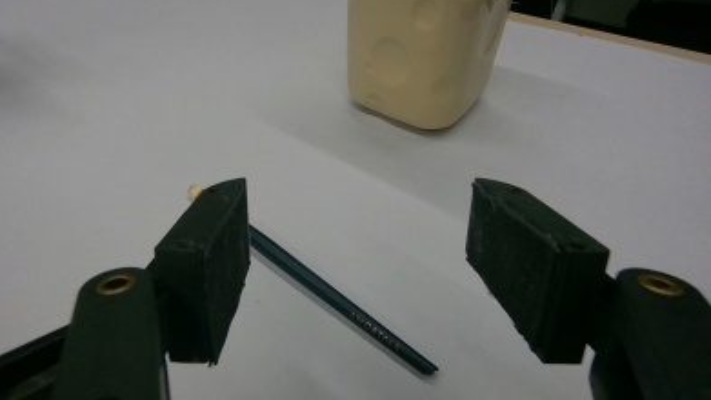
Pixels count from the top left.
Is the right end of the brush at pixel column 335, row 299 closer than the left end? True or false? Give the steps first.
Ends: right column 434, row 374; left column 246, row 231
Axis, left to right (right, down, forward): (0.79, 0.46, -0.40)
Result: true

